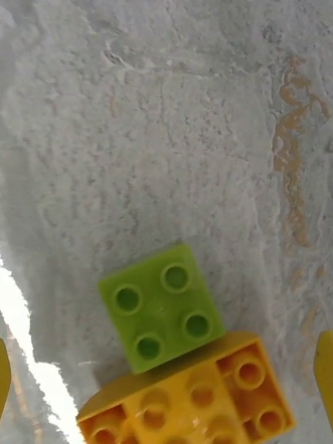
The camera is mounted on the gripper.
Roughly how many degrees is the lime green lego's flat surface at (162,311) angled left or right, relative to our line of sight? right by 4 deg
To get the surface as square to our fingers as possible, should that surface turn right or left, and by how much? turn it left by 4 deg
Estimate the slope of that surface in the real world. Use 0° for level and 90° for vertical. 1 deg
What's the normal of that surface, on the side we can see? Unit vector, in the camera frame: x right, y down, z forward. x=0.08, y=0.02, z=-1.00
